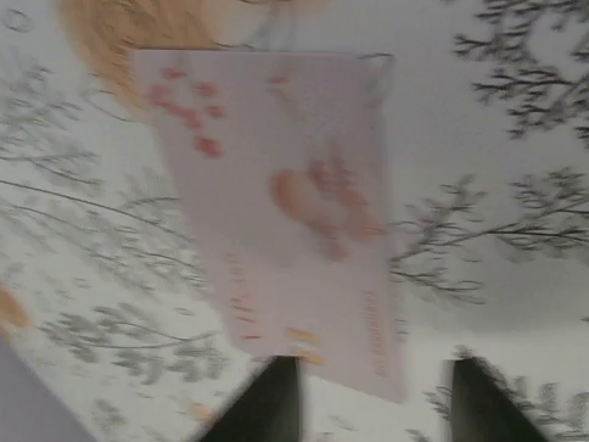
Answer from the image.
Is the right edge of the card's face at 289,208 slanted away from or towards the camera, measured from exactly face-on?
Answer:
Towards the camera.
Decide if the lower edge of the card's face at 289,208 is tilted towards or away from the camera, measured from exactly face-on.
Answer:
Away from the camera.
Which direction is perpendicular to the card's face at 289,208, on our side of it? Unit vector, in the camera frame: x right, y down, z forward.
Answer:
x=-0.53, y=0.55, z=-0.65
